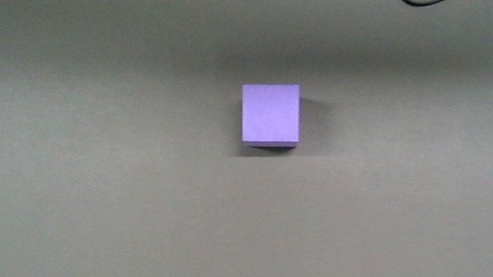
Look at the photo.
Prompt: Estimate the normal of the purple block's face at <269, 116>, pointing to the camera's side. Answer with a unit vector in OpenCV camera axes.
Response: (-0.12, -0.08, -0.99)

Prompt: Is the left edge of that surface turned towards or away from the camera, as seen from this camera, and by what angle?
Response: 4 degrees away from the camera

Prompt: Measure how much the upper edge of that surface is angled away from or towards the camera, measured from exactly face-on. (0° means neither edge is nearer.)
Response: 8 degrees away from the camera

